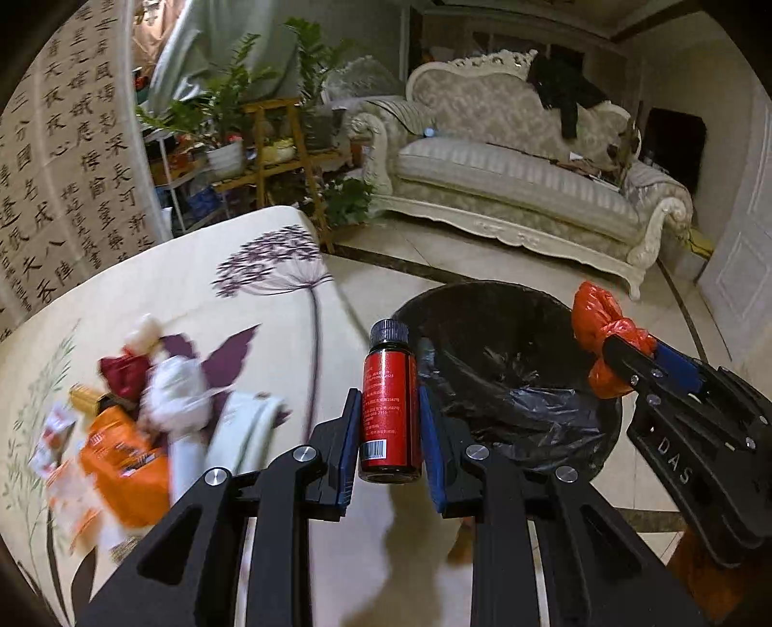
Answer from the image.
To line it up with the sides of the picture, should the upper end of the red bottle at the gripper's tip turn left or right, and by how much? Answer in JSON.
{"turn": "right", "degrees": 1}
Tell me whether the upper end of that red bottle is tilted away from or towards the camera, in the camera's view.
away
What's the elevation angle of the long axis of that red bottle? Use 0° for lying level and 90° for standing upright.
6 degrees
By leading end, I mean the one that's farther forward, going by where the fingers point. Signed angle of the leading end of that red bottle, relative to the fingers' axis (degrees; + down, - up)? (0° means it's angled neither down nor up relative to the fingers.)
-36
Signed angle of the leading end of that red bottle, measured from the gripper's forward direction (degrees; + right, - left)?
0
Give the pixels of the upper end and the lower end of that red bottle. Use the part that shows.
390,318 and 391,483
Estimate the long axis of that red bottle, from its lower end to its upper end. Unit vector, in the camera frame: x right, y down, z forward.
x=0.00, y=-0.76, z=0.65
